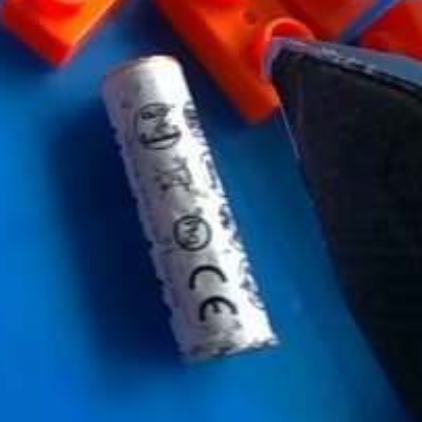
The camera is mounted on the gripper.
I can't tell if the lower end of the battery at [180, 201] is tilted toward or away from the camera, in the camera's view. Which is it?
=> toward
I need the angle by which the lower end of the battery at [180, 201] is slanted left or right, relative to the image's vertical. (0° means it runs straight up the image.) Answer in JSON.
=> {"direction": "right", "degrees": 18}
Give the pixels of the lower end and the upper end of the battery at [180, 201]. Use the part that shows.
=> [229, 355] and [135, 60]
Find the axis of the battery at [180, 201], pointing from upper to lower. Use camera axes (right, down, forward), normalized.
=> (0.27, 0.94, -0.21)
